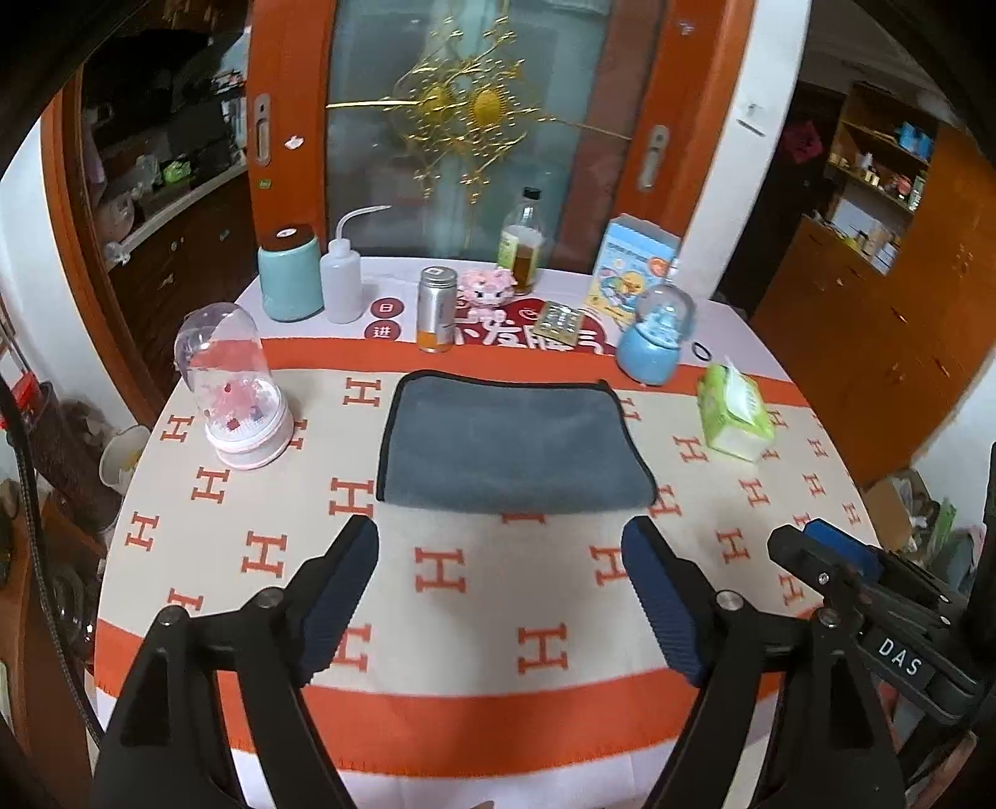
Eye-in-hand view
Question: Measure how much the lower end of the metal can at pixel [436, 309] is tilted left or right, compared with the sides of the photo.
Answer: 5° left

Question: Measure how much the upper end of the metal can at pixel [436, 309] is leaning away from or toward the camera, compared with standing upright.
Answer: 7° away

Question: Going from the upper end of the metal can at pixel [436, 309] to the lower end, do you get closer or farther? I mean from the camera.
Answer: Farther

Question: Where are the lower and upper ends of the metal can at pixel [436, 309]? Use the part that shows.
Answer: [433, 352] and [440, 266]

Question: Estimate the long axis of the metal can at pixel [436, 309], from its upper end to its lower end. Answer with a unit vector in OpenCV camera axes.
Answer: [-0.15, 0.76, 0.63]

